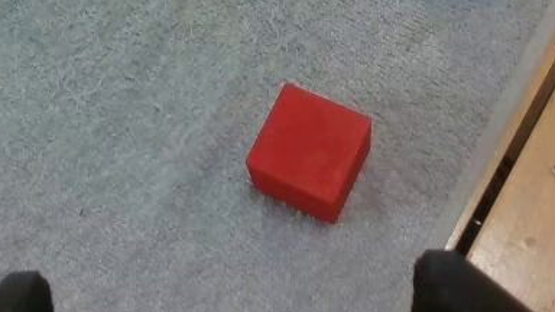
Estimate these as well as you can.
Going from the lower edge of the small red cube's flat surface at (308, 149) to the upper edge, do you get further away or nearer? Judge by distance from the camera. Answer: further away
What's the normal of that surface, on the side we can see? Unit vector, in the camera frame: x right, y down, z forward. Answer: [-0.09, -0.29, -0.95]
